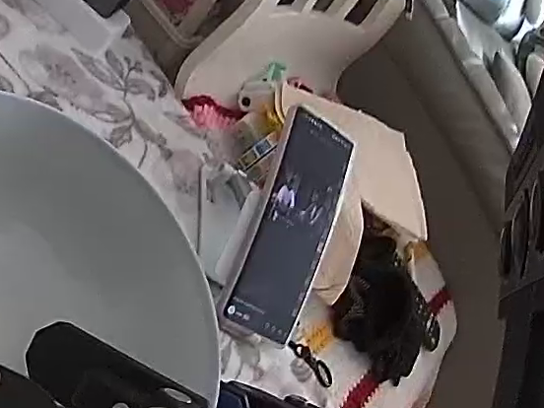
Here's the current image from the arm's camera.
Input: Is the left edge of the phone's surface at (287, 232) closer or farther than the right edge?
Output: closer
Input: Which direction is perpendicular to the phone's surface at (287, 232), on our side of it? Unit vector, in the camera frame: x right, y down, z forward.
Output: x=0.61, y=0.05, z=-0.79
